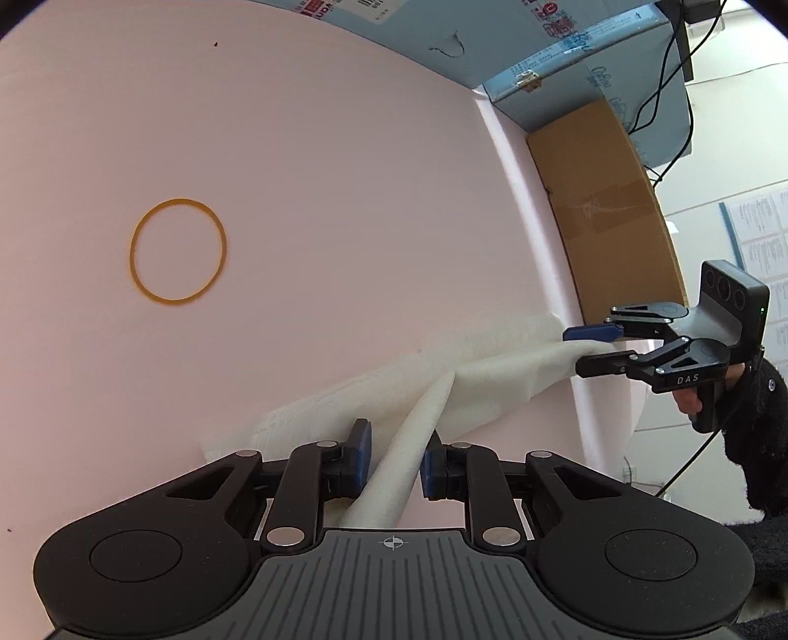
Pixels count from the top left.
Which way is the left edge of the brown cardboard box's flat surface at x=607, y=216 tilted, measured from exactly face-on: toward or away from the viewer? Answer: away from the viewer
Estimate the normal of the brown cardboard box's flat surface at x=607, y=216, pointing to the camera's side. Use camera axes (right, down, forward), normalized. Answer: [-0.76, 0.06, -0.64]
